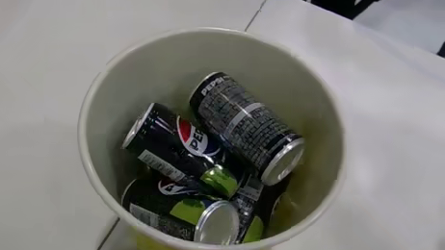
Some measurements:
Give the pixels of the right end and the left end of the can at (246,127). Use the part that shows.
(293,168) and (198,84)
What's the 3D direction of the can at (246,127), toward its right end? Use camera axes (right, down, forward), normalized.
x=0.66, y=0.59, z=-0.47
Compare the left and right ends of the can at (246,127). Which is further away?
left
